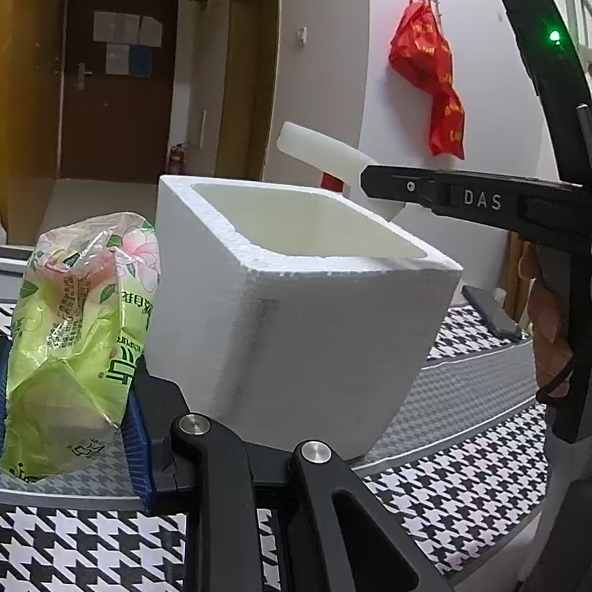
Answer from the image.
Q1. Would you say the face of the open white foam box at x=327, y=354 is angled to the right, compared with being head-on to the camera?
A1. Yes

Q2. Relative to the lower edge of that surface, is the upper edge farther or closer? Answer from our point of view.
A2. Closer

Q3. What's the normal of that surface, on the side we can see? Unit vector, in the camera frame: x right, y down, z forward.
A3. [0.50, 0.48, -0.72]

